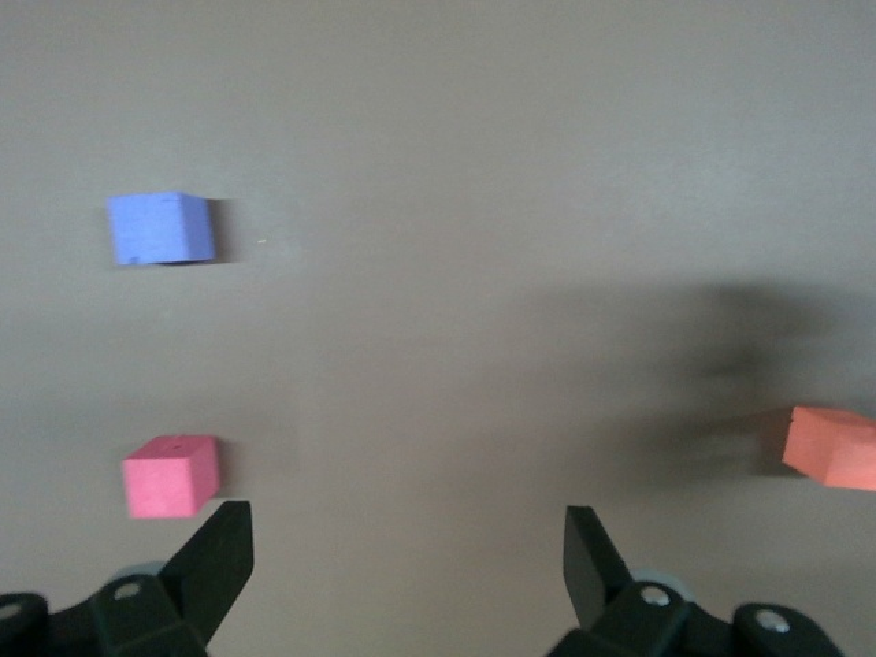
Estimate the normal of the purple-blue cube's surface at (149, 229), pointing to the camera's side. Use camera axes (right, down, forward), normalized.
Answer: [0.01, 0.19, -0.98]
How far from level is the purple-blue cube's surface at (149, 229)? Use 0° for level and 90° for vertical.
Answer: 2 degrees.
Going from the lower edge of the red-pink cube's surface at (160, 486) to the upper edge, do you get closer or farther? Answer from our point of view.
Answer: Closer.
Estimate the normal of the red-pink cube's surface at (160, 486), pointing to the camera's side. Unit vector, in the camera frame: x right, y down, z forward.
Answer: [-0.01, 0.16, -0.99]
